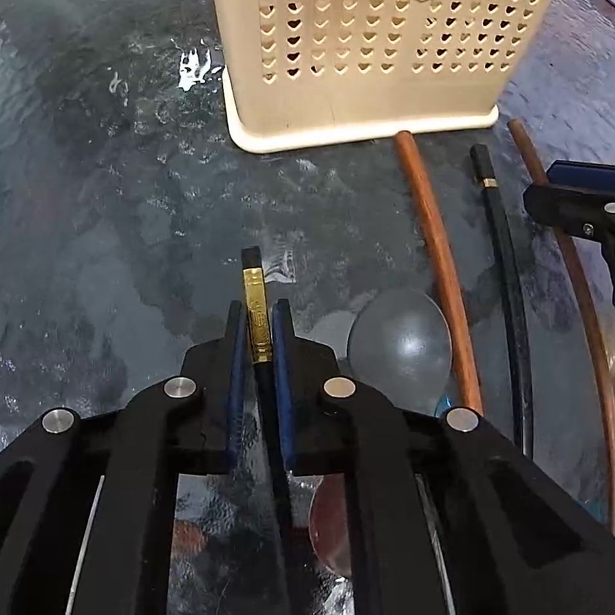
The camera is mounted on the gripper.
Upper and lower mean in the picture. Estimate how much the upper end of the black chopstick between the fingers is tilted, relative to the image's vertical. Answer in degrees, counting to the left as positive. 7
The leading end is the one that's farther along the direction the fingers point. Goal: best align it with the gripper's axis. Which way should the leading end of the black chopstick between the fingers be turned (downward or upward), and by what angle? turn it downward by 53 degrees
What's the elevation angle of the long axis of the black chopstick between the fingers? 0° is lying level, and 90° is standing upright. 10 degrees
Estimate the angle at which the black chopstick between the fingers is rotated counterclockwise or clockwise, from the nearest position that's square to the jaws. counterclockwise by 9 degrees
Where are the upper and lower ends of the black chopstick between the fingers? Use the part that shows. 249,247 and 287,543
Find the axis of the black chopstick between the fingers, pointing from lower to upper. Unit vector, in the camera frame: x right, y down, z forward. (-0.15, -0.98, 0.11)
